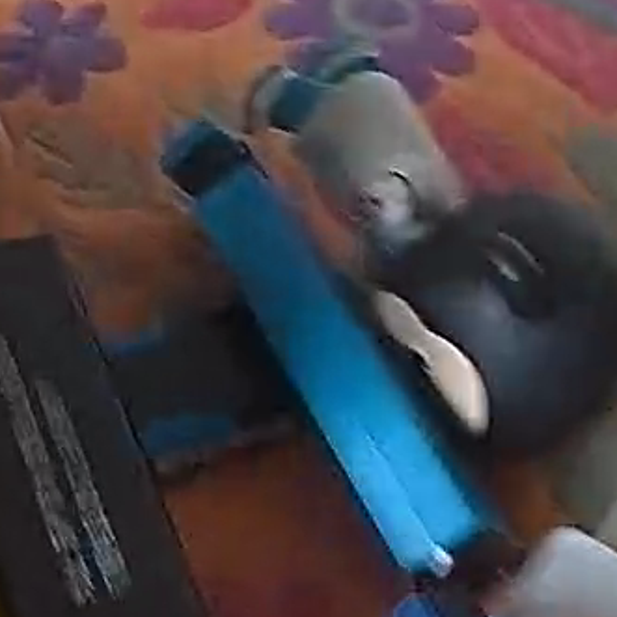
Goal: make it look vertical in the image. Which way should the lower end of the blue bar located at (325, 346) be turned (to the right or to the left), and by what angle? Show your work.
Ends: lower (463, 566); upper (181, 130)
Result: turn it to the left by 33 deg
